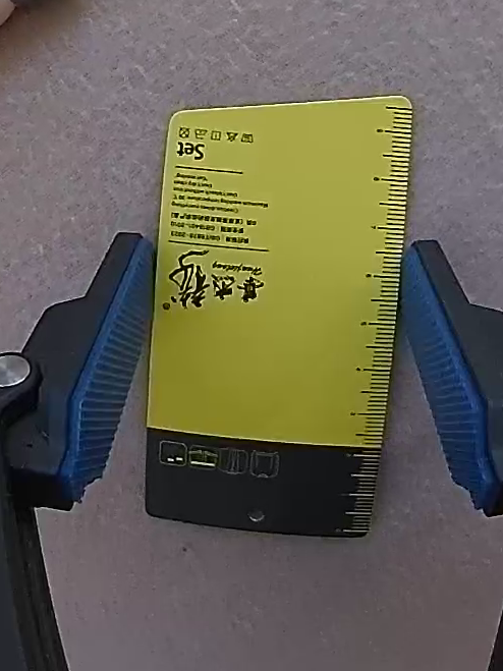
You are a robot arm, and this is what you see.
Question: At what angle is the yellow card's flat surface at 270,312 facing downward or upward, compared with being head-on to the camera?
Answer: 9° down

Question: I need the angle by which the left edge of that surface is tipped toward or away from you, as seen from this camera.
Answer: 3° away

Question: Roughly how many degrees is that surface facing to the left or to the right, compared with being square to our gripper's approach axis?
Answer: 4° left

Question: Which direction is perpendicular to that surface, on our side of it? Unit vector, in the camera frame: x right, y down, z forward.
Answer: (-0.08, 0.20, -0.98)

